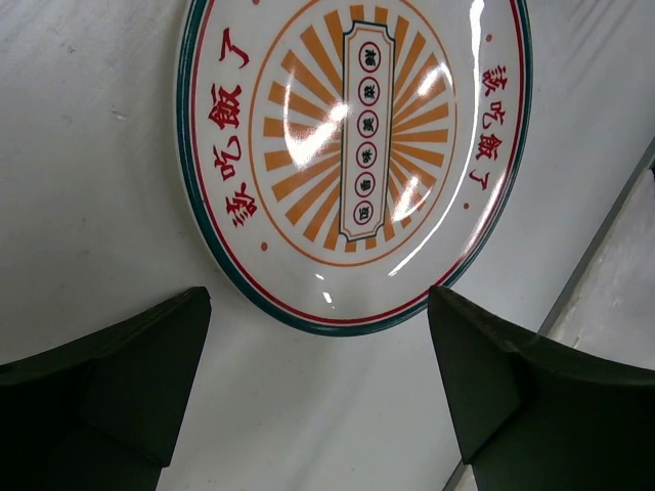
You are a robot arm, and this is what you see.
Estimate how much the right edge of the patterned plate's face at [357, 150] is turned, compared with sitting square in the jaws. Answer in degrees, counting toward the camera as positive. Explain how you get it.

Normal (right, down, forward): [0.58, 0.27, -0.77]
Line between the fingertips: [1.00, -0.01, -0.01]
Result: -36

